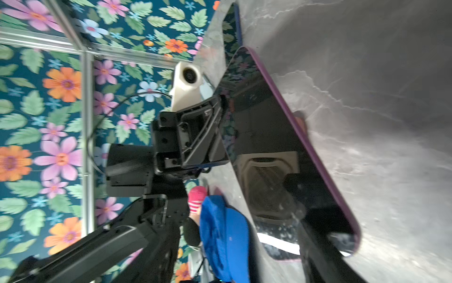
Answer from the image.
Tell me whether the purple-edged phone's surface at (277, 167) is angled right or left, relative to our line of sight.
left
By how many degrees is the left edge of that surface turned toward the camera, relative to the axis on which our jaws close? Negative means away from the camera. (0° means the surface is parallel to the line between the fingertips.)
-53
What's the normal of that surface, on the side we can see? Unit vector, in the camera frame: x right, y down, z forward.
x=-0.82, y=0.06, z=-0.56
